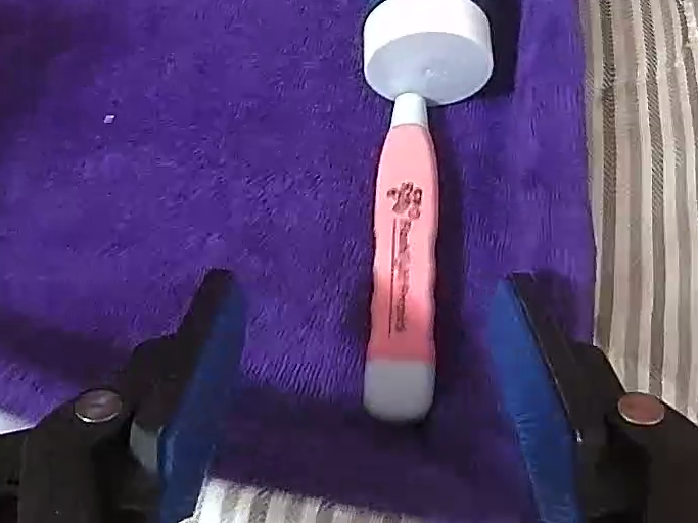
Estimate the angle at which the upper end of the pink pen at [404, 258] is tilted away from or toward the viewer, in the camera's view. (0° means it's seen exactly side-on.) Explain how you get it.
Ends: upper [411, 93]; lower [395, 422]
Axis, lower to upper (right, down, forward): (0.08, -0.94, 0.34)
Result: 22 degrees away
